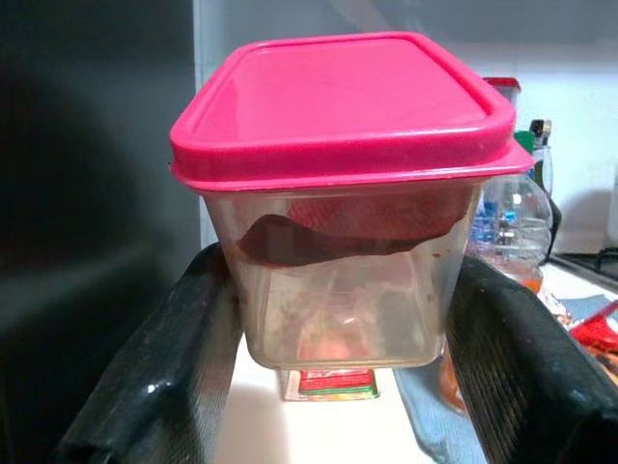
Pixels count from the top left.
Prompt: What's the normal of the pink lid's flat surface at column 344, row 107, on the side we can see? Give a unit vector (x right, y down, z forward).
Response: x=-0.07, y=-0.84, z=-0.55

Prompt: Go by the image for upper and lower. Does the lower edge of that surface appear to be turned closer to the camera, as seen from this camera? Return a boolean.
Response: True

